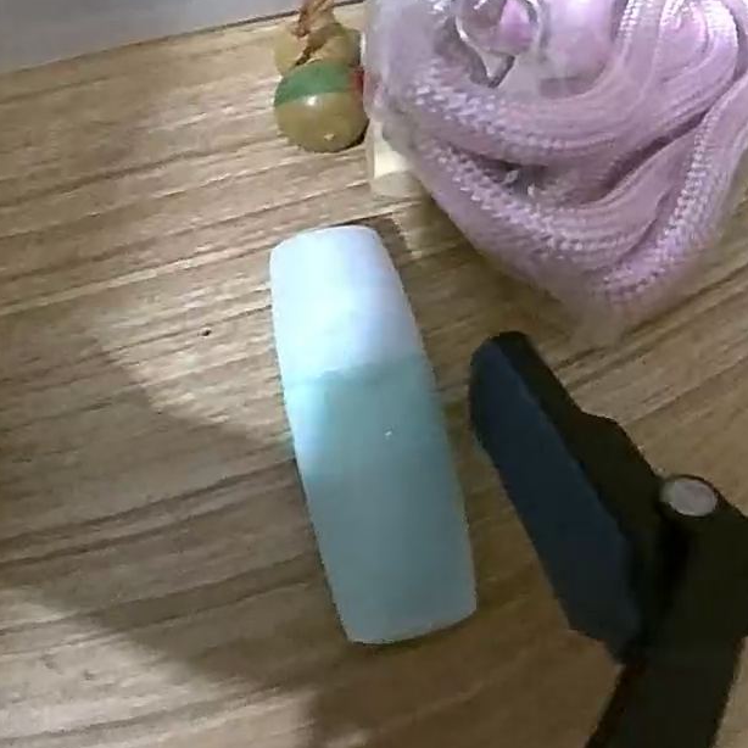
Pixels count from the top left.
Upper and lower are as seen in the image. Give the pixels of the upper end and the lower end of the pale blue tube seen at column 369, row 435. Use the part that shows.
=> column 329, row 225 and column 403, row 642
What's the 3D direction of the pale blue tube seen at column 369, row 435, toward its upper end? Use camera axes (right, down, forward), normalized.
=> (-0.19, -0.94, 0.29)
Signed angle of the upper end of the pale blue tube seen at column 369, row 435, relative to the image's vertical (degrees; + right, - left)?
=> -10
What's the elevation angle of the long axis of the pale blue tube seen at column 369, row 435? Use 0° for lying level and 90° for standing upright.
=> 2 degrees
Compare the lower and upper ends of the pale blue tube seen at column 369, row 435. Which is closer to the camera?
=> lower
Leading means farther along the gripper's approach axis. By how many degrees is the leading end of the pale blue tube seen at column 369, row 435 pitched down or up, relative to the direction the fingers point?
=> up by 38 degrees
